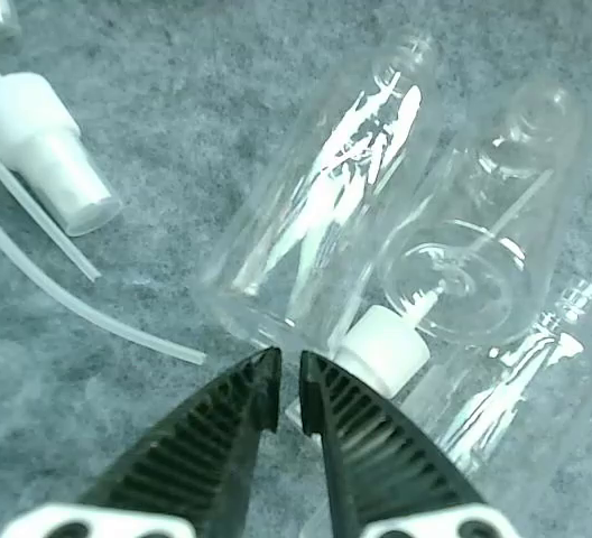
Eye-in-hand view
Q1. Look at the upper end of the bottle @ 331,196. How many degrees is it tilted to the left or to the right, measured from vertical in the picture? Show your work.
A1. Ends: upper 420,33; lower 250,343
Result: 29 deg right.

